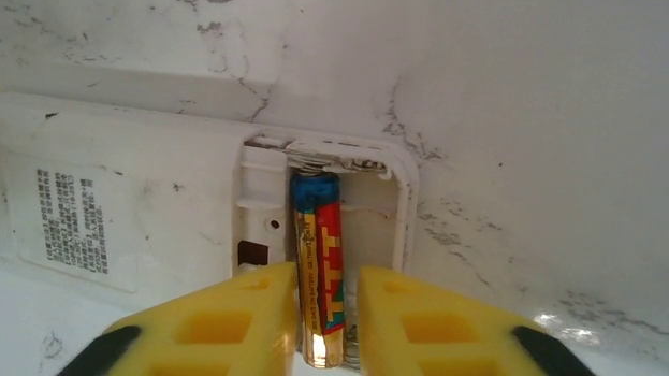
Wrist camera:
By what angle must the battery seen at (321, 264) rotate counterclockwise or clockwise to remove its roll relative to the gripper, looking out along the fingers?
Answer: Turn it 3 deg clockwise
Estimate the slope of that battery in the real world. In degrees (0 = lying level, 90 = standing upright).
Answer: 2 deg
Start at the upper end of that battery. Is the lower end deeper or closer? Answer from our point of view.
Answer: Deeper
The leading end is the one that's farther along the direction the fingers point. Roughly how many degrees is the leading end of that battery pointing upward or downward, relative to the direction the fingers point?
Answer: 74 deg upward
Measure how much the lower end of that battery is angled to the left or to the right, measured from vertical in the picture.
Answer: 3 deg to the right
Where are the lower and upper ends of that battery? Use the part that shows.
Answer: (326, 368) and (316, 173)
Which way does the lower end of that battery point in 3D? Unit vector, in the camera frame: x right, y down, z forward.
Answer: [0.04, 0.95, 0.30]
